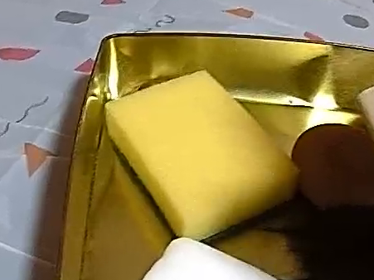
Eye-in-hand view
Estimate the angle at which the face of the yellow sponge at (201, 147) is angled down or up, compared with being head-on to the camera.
44 degrees up
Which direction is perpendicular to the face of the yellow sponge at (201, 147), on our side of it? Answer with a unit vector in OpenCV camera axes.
[0.04, -0.71, -0.71]
